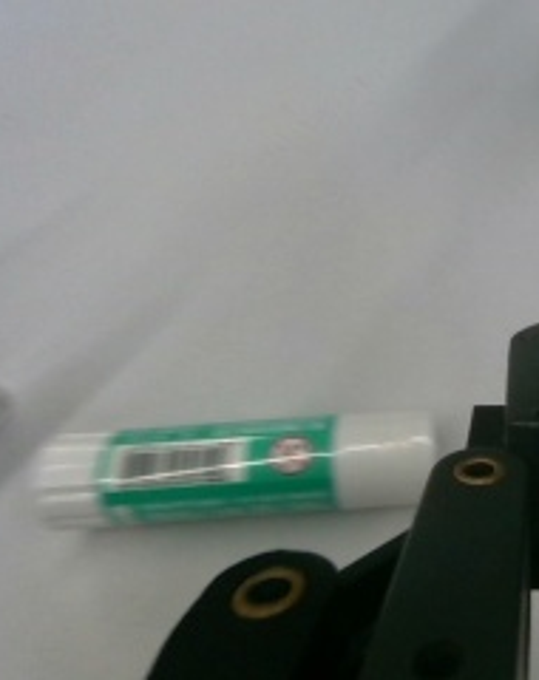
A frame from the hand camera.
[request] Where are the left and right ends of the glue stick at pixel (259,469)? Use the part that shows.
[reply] (38,482) and (435,458)
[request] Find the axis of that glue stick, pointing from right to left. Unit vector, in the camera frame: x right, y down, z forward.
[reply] x=-0.96, y=0.04, z=0.27
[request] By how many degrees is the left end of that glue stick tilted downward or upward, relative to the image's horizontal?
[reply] Down by 4 deg.
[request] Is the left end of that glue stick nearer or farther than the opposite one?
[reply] Farther.
